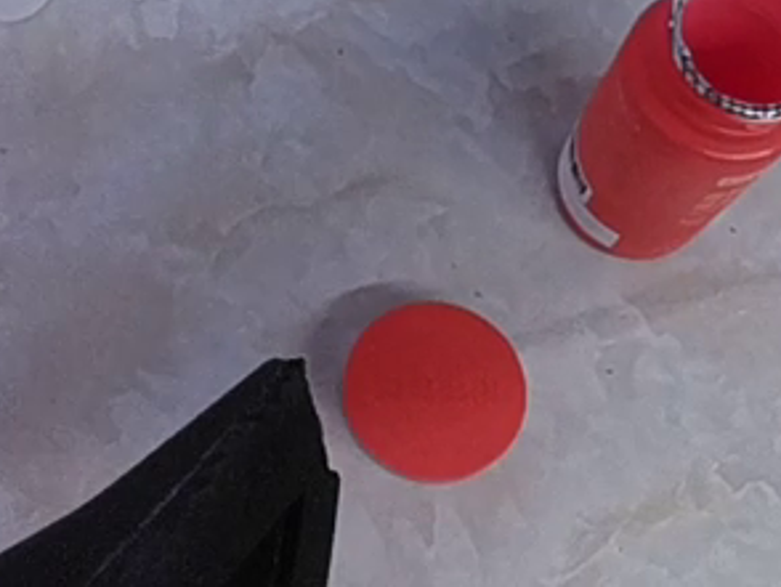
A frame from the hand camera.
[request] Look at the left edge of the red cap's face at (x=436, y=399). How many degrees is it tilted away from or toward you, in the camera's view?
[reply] 7° toward
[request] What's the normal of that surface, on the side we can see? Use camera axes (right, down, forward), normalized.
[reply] [0.08, -0.23, -0.97]
